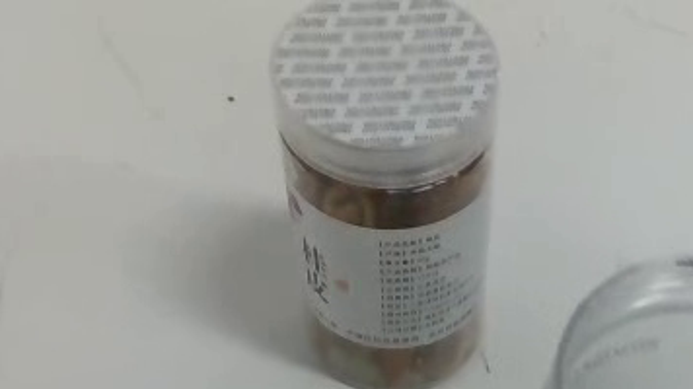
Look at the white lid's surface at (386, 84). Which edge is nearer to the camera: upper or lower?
The lower edge
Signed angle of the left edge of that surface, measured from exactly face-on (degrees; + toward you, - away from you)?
-1
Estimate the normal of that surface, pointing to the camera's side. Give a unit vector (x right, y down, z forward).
(-0.04, -0.65, -0.76)
